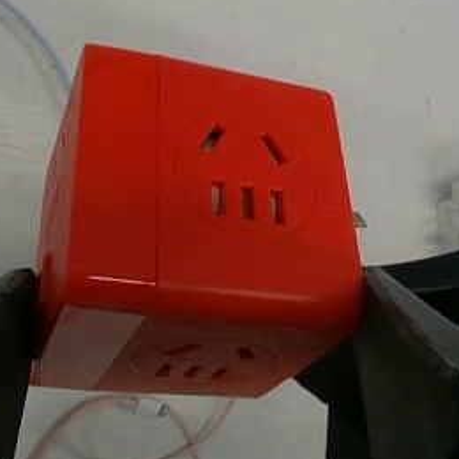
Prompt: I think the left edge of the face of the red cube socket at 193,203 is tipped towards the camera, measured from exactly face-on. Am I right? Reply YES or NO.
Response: YES

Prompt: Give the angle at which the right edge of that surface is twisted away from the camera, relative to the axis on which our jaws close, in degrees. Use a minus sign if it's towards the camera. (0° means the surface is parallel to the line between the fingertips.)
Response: 21

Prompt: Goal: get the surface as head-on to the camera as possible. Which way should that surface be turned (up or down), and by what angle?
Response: turn it 32 degrees down

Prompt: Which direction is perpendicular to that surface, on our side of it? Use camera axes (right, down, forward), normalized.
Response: x=0.36, y=-0.48, z=-0.80

